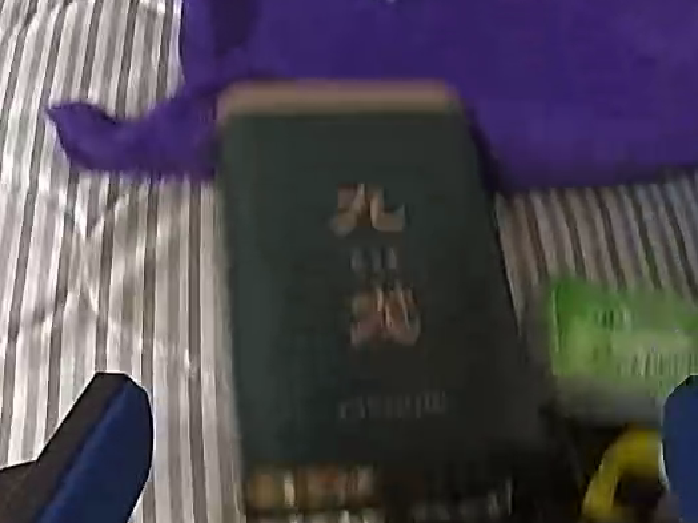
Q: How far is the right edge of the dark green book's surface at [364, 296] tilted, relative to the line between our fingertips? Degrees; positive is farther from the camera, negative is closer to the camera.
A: 10
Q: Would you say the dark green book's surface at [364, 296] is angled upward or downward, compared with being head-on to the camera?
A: up
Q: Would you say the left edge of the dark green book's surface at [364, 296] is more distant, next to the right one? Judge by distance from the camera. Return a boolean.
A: false
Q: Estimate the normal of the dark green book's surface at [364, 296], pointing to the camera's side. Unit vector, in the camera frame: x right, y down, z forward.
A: x=0.12, y=-0.47, z=-0.87
